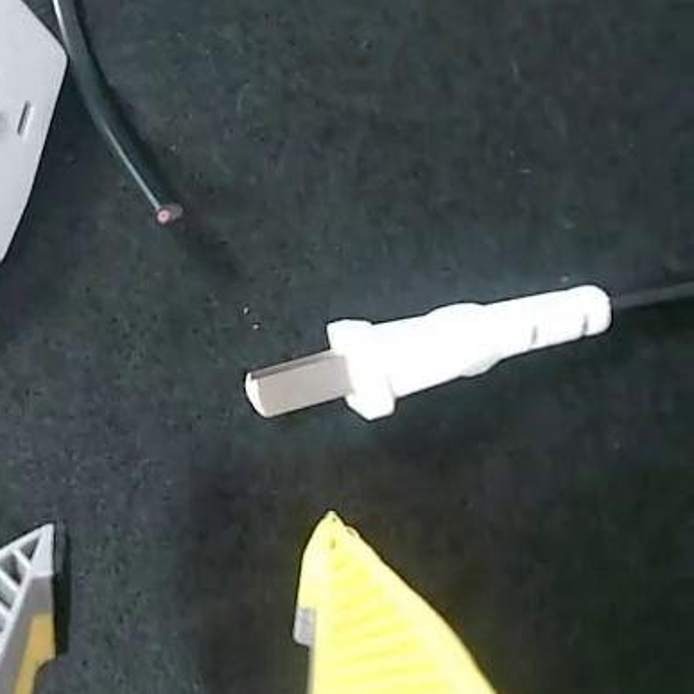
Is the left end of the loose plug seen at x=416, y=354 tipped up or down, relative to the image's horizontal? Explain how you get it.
Ends: left x=248, y=401; right x=614, y=300
Result: down
